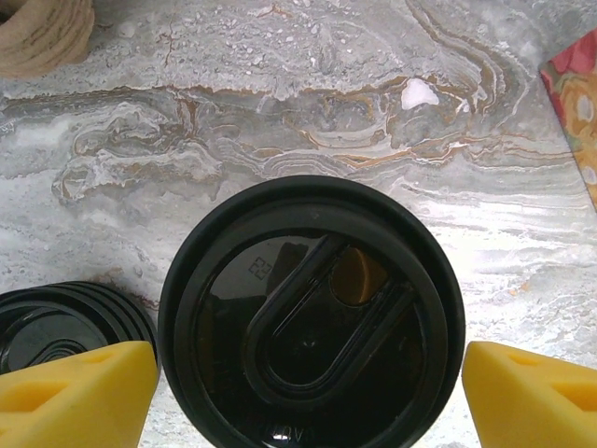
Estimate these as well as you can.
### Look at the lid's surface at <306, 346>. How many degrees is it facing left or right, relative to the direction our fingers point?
1° right

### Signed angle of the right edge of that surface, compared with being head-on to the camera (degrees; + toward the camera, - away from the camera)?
0

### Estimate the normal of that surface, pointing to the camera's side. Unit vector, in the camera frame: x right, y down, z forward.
x=-0.02, y=0.03, z=-1.00

